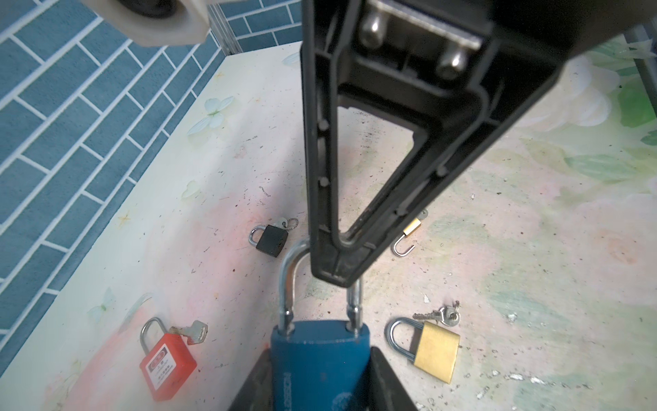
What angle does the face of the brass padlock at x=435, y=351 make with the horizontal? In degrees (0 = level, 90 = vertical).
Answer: 2 degrees
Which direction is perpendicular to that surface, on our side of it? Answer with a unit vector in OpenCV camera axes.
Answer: [-0.27, -0.50, -0.82]
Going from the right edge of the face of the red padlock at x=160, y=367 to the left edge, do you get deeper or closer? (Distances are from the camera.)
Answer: Deeper
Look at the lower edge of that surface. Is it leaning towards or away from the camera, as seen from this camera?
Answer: Towards the camera
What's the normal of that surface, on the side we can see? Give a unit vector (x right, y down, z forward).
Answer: [-0.25, -0.54, -0.80]
